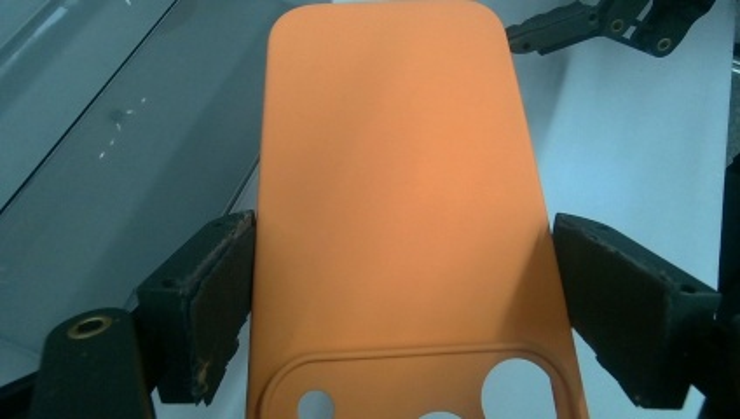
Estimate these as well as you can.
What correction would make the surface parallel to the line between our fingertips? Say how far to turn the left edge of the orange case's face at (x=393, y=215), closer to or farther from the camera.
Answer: Turn it 1° farther from the camera.
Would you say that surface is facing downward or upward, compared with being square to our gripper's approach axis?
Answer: Upward.
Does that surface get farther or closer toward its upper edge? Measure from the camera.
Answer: Farther.
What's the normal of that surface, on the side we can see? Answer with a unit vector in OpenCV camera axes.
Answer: x=0.02, y=-0.27, z=-0.96
